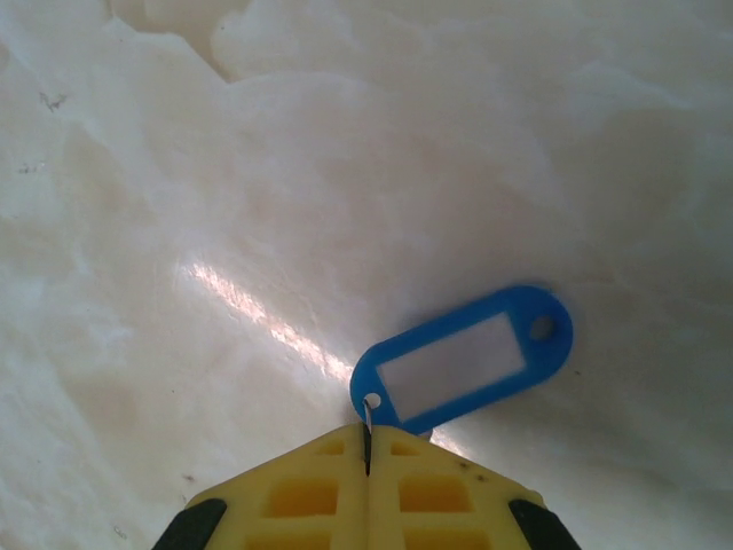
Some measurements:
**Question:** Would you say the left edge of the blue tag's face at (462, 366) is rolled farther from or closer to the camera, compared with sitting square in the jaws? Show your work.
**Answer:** Normal (right, down, forward): (-0.19, 0.12, -0.97)
Line between the fingertips: (1.00, 0.00, 0.00)
Result: Farther from the camera

